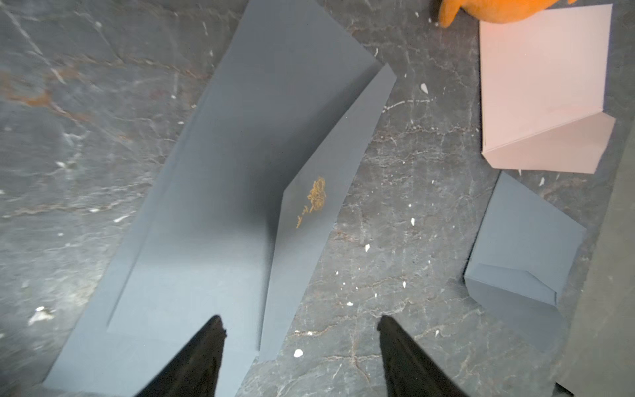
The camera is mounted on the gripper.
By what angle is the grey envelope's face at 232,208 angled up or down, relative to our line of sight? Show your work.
Normal (right, down, forward): (0.37, 0.15, -0.92)
Result: Down by 11 deg.
